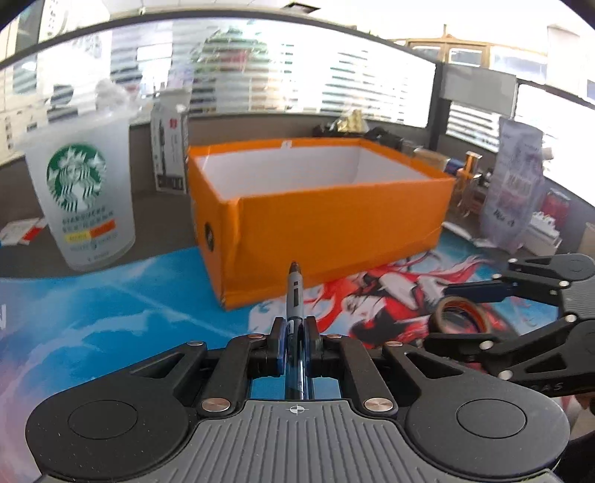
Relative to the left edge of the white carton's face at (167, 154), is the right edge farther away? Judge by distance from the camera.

No

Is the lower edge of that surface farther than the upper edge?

Yes

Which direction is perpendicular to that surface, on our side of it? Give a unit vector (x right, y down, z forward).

(-0.31, 0.50, -0.81)

